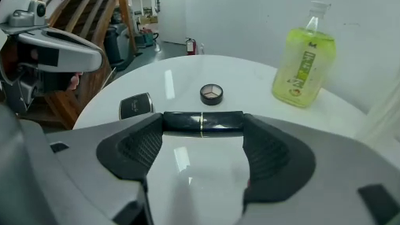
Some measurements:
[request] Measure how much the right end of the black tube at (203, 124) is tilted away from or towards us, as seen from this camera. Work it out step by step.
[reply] Ends: right (244, 123); left (162, 122)
Axis, left to right (right, down, forward): [1.00, 0.02, -0.07]
Result: Towards by 3 deg
